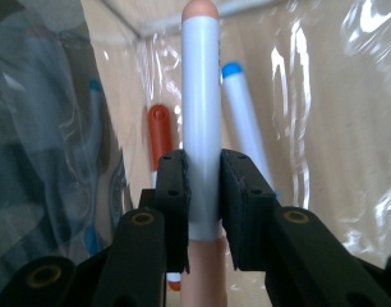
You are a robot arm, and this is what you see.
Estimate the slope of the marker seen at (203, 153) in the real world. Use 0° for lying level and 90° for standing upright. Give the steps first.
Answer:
Ends: upper (198, 0); lower (209, 306)
Axis, lower to upper (right, down, forward): x=-0.03, y=-1.00, z=0.04
Up: x=-0.19, y=0.07, z=-0.98
Result: 6°.
